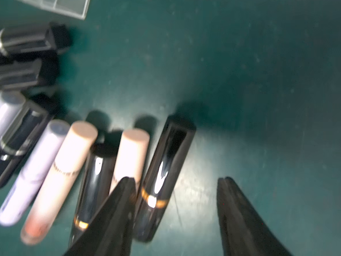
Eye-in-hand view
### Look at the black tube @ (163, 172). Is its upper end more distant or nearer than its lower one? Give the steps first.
Ends: upper (183, 118); lower (138, 240)
Axis, lower to upper (right, down, forward): x=0.35, y=-0.88, z=-0.33
Result: Nearer.

